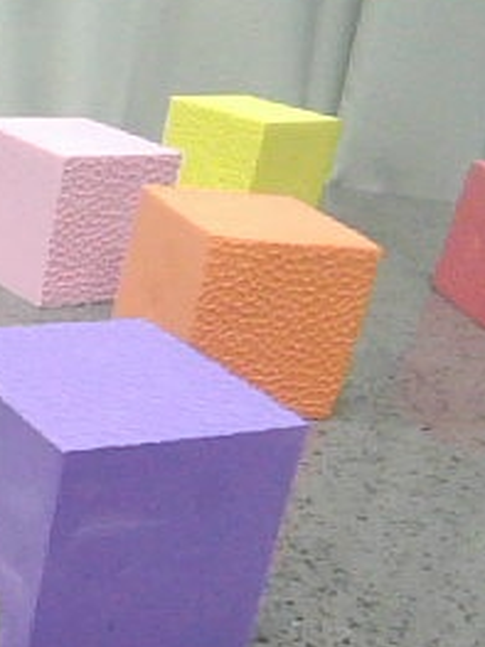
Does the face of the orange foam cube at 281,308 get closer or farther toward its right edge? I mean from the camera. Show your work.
Normal (right, down, forward): x=0.42, y=0.38, z=-0.82
Result: farther
